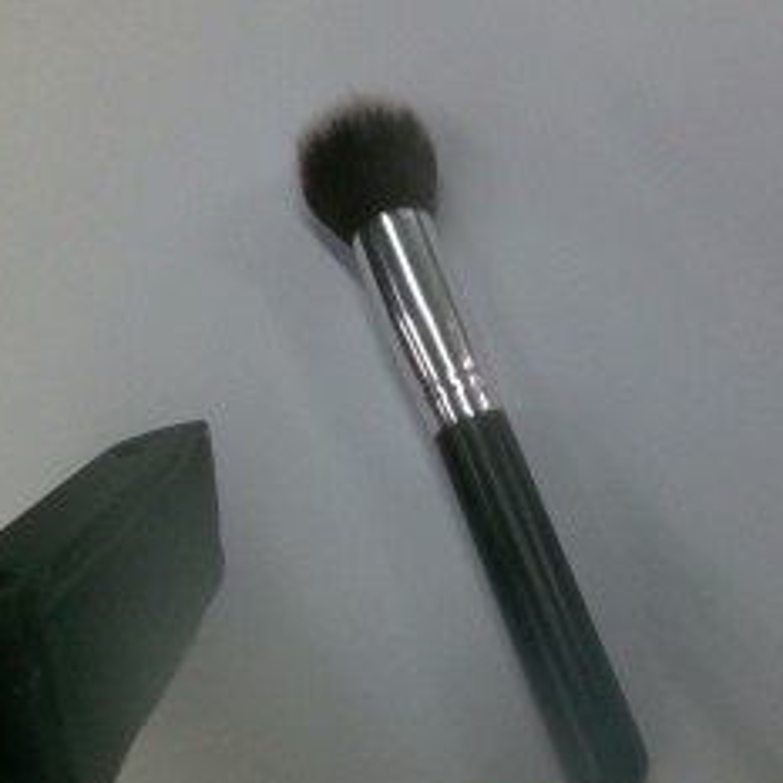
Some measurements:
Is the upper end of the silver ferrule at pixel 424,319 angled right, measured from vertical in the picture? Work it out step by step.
Ends: upper 380,215; lower 465,419
Result: no
